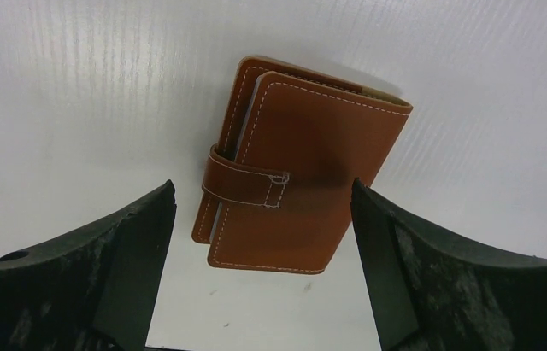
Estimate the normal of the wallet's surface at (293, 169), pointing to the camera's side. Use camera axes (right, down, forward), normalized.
(0.17, 0.55, -0.82)
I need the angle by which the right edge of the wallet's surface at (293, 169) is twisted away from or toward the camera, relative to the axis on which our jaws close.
Away from the camera by 10°.
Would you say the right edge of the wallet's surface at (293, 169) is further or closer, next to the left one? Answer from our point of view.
Further.
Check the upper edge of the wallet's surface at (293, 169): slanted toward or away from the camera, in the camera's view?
Toward the camera.
